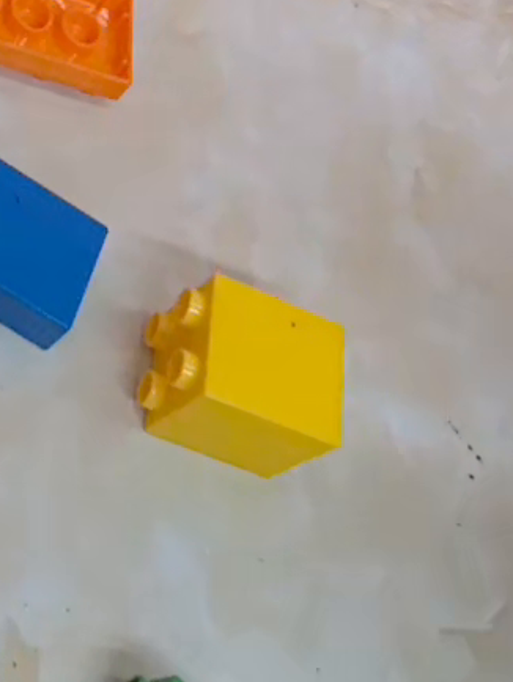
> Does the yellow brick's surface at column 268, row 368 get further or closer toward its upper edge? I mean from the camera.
further
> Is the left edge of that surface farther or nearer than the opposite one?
nearer
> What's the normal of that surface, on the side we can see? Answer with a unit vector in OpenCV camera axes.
(0.53, -0.32, -0.79)
